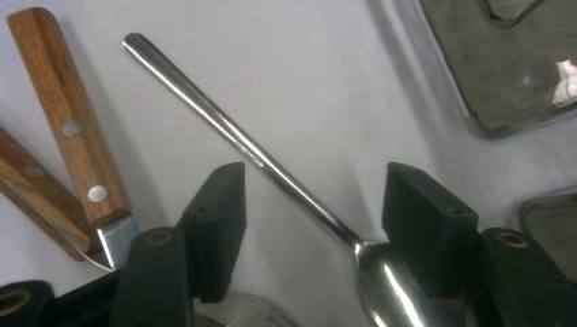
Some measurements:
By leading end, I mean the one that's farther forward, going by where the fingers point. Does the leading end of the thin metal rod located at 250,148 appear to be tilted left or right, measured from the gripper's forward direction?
left
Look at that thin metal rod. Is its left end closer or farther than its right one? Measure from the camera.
farther
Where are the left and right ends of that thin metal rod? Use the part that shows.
126,36 and 359,246
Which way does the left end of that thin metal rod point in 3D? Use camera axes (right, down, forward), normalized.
(-0.74, -0.66, 0.10)
